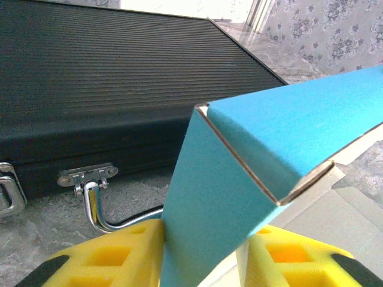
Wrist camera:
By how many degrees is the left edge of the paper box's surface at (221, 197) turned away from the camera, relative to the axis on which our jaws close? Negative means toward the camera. 44
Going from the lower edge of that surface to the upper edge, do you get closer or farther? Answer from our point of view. Closer
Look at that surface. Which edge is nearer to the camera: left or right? Right
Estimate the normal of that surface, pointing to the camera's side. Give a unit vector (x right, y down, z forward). [-0.71, 0.27, -0.65]
